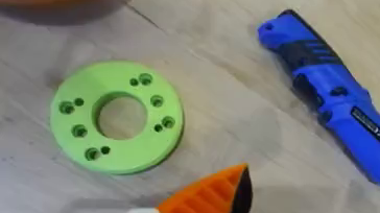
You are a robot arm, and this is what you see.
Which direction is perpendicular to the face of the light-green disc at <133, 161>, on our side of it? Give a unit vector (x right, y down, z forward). (0.04, -0.22, -0.98)
